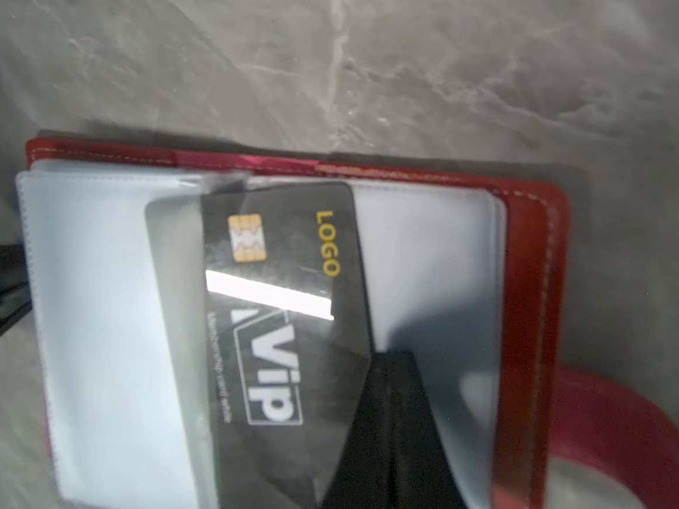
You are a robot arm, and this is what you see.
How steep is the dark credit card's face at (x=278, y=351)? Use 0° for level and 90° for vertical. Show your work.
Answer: Normal (right, down, forward): x=-0.26, y=0.36, z=-0.90
Up: x=-0.38, y=0.37, z=-0.85
Result: 7°
